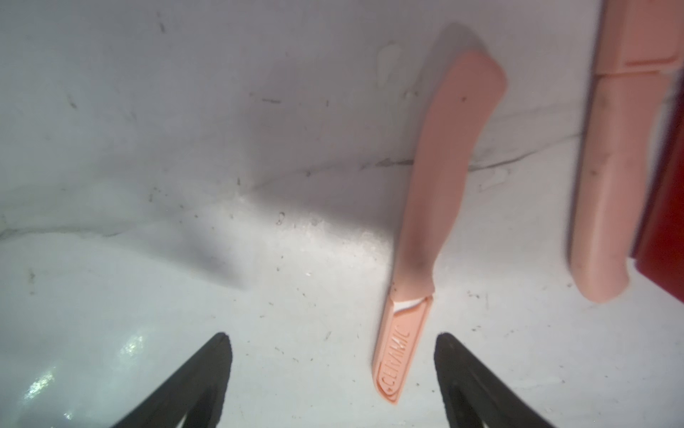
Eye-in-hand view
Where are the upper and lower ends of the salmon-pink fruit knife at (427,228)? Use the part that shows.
(470,51) and (385,399)
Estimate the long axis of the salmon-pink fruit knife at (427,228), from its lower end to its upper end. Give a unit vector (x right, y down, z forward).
(0.05, -0.87, -0.49)
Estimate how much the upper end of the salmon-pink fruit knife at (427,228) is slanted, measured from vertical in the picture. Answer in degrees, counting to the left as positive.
-14
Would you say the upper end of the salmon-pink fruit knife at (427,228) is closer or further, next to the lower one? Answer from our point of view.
closer
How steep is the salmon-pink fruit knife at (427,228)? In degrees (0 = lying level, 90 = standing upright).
0 degrees
